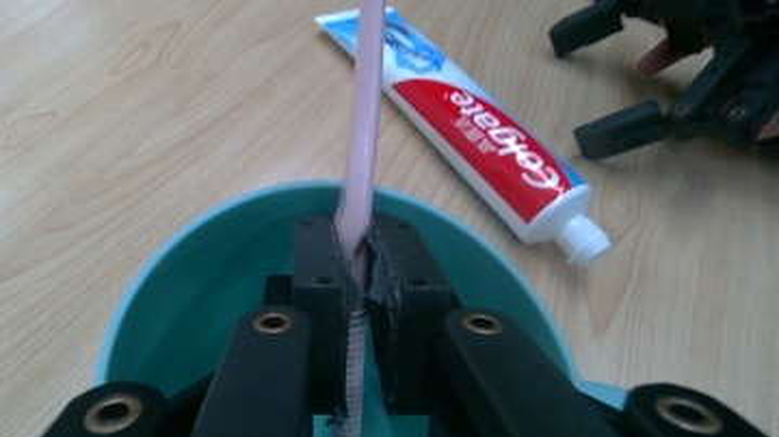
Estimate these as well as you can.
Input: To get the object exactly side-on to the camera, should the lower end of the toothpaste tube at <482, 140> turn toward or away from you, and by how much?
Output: turn it 29° away from me
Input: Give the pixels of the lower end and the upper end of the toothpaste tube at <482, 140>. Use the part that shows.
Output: <594, 257> and <372, 27>
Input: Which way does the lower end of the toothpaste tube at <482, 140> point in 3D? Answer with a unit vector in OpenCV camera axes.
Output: [0.53, 0.72, -0.44]
